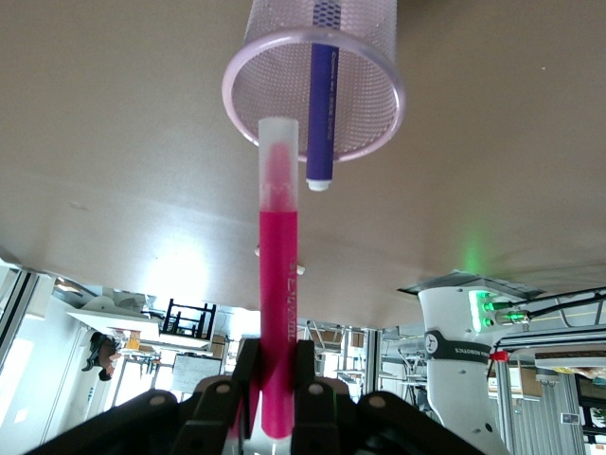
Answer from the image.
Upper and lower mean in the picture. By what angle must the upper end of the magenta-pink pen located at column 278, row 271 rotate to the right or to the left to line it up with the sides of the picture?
0 deg
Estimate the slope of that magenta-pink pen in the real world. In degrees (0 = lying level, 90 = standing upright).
62 deg
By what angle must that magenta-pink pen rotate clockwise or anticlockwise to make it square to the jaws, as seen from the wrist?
turn it 1 deg anticlockwise
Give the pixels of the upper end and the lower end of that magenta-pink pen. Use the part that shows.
column 279, row 117 and column 278, row 438
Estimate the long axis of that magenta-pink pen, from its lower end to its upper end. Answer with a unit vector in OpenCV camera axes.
(0.01, -1.00, -0.06)
